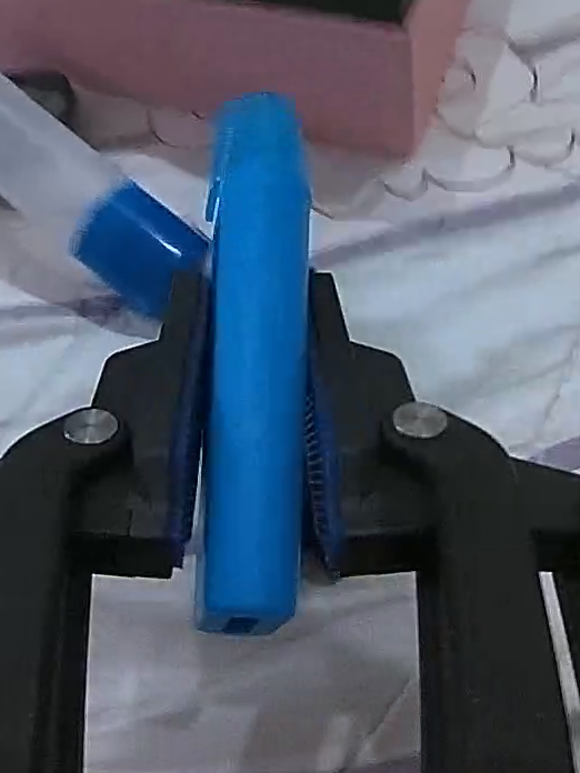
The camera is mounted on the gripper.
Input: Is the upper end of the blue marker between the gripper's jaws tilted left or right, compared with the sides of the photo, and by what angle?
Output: 1 deg right
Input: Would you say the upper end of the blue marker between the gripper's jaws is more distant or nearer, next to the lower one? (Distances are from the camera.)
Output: more distant
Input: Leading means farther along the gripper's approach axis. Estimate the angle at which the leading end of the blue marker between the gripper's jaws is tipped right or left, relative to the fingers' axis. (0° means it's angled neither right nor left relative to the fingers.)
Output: 2 deg right
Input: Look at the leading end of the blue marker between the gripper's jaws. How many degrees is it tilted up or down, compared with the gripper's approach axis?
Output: 30 deg up
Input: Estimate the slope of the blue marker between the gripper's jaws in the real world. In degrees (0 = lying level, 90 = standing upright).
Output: 1 deg
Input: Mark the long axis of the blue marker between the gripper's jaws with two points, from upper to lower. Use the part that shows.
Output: [263, 94] and [250, 635]
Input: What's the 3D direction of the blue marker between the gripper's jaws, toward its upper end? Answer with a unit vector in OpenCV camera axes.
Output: (-0.01, -0.92, 0.40)
